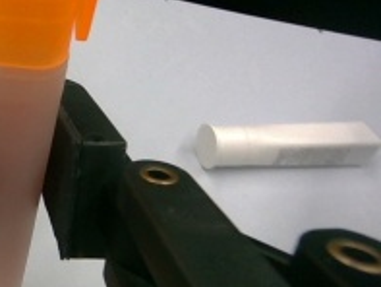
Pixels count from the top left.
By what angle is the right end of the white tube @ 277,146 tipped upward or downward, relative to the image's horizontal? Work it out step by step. Ends: right 380,145; left 196,146
Result: 0°
